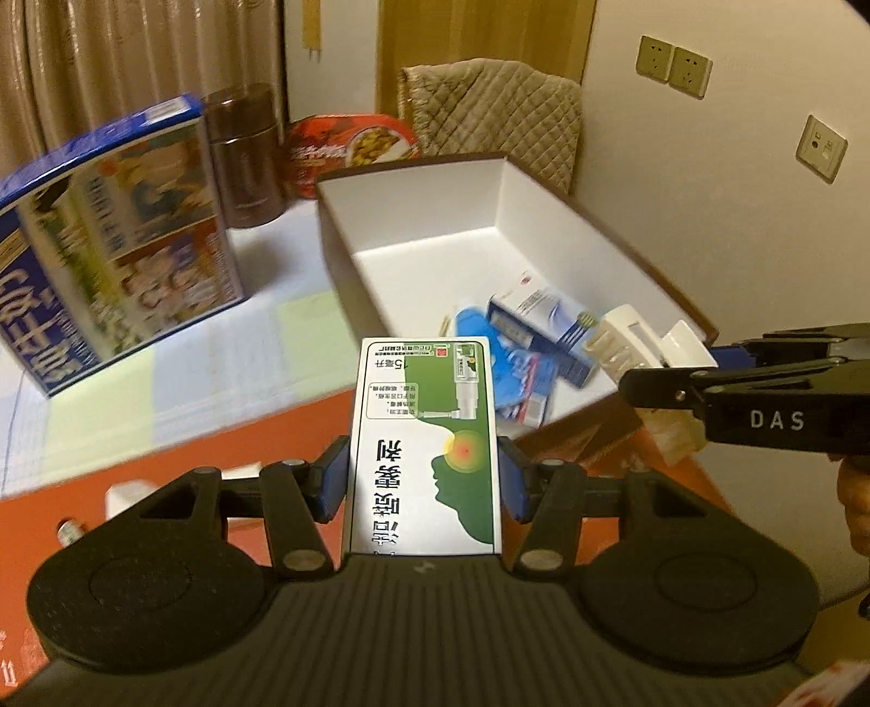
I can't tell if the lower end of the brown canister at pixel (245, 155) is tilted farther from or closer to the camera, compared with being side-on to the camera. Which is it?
Farther
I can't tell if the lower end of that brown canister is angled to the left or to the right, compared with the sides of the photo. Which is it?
Right
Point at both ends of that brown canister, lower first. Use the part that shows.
(258, 225) and (235, 86)
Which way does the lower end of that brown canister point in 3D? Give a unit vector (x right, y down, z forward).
(-0.03, 0.71, 0.71)
